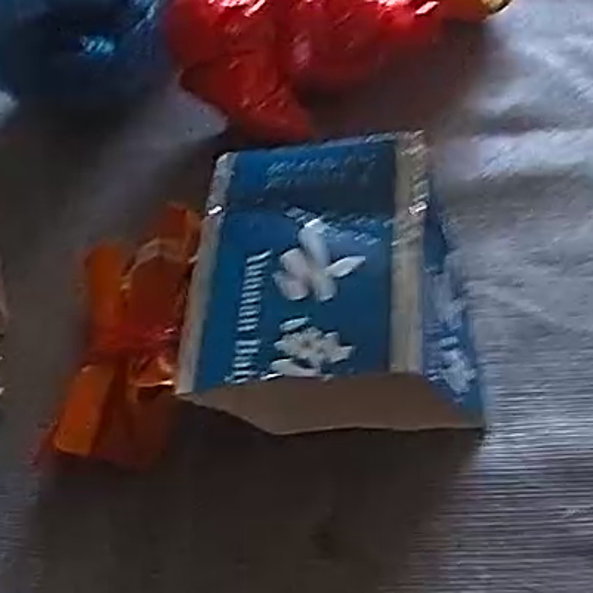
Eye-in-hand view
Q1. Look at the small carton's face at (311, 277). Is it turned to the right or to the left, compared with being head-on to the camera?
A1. to the left

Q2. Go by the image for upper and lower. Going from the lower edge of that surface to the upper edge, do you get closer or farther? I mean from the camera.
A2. farther

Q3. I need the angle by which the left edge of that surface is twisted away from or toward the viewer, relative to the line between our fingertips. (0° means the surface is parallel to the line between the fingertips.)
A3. 9 degrees away from the viewer

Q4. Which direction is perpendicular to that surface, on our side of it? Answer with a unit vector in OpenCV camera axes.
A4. [-0.15, -0.50, -0.85]

